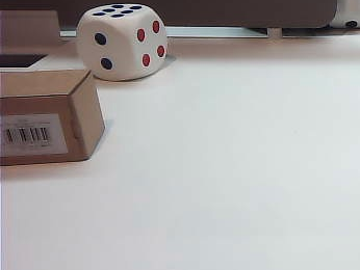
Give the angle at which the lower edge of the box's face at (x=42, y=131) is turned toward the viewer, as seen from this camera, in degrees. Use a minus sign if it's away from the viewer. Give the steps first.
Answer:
Normal (right, down, forward): x=-0.12, y=0.45, z=-0.89
Result: -28
